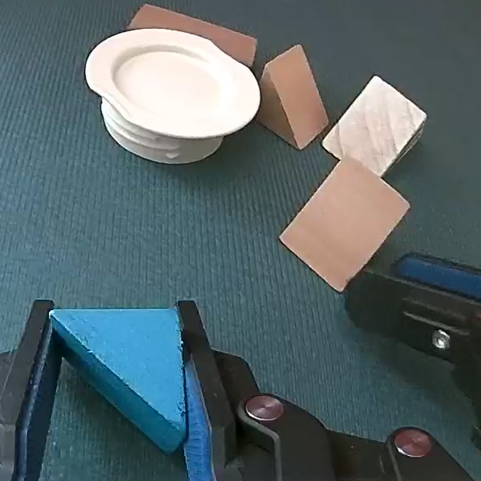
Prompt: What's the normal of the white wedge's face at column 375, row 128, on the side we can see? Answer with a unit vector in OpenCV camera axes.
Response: [-0.25, -0.05, -0.97]

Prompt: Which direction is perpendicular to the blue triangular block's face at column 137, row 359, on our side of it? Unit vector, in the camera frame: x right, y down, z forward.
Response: [0.23, -0.57, -0.79]

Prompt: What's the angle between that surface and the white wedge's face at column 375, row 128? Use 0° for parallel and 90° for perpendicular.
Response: 43 deg

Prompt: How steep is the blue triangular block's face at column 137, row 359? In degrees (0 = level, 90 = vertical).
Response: 4 deg

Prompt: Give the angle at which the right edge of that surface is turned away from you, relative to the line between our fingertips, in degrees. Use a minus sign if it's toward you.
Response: 2

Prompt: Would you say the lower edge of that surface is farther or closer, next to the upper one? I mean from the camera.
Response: Closer

